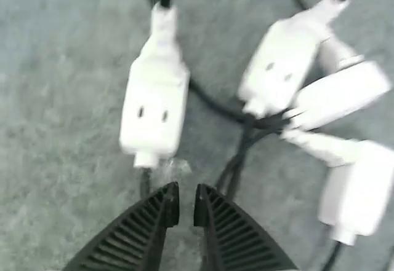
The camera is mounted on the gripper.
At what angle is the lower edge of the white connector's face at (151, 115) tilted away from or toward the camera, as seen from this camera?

14 degrees toward the camera.

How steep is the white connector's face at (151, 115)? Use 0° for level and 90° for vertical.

3 degrees.

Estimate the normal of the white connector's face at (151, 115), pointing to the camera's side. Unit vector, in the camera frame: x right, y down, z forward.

[0.09, -0.17, -0.98]

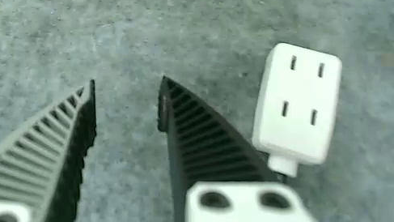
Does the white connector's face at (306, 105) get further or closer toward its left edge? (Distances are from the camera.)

Closer.

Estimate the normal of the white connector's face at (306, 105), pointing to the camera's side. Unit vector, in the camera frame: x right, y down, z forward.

[0.10, -0.15, -0.98]

